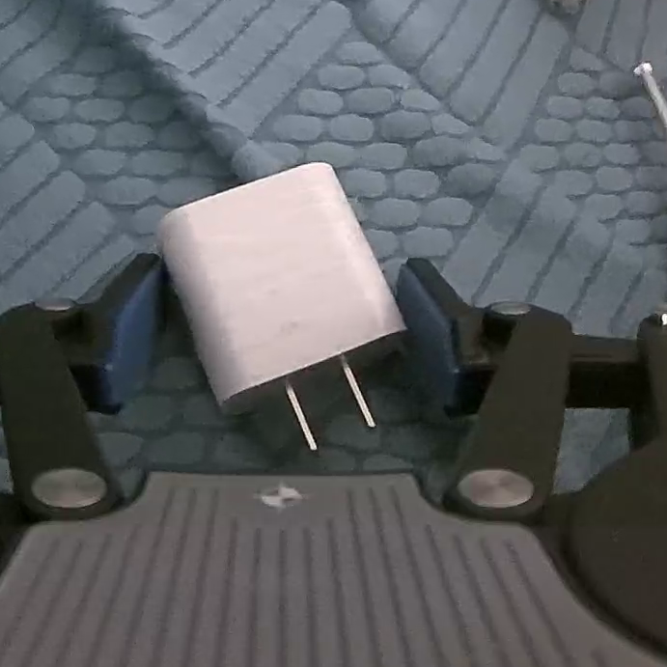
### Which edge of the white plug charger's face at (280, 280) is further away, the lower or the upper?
The upper edge.

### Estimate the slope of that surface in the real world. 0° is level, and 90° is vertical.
5°.

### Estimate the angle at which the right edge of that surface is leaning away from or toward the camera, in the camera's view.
Away from the camera by 1°.

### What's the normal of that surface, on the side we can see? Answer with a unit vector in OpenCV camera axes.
(0.08, -0.31, -0.95)

